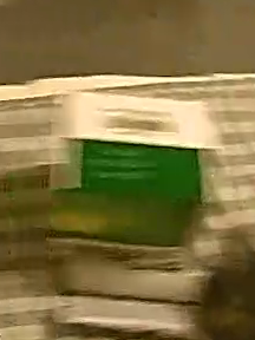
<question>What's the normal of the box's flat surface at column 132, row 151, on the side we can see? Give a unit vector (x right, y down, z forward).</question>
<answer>(0.17, -0.59, -0.79)</answer>
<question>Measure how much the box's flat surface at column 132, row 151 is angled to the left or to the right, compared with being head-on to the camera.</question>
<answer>Right by 13 degrees.</answer>
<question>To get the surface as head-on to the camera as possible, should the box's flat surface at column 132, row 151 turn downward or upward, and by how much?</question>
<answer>Turn it down by 38 degrees.</answer>
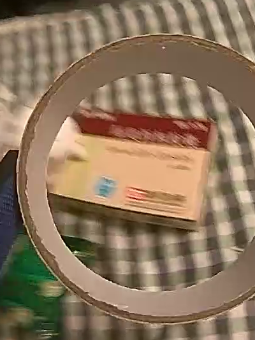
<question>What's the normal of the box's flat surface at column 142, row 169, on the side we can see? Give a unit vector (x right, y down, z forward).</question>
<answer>(-0.27, -0.37, -0.89)</answer>
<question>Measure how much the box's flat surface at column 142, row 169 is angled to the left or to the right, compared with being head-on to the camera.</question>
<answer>Left by 15 degrees.</answer>
